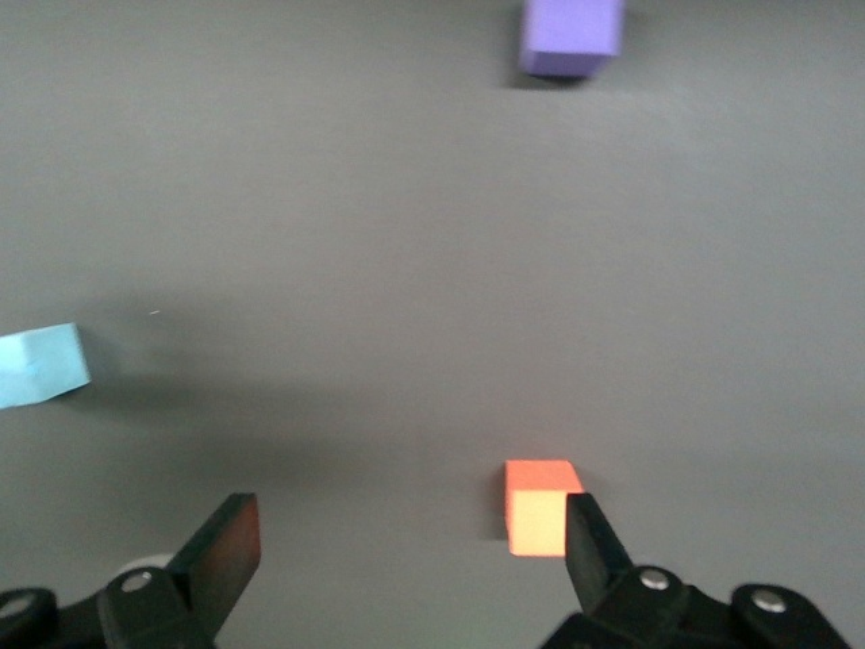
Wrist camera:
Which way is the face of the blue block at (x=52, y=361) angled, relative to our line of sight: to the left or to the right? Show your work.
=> Normal (right, down, forward): x=0.98, y=-0.15, z=-0.13
Result: to the right
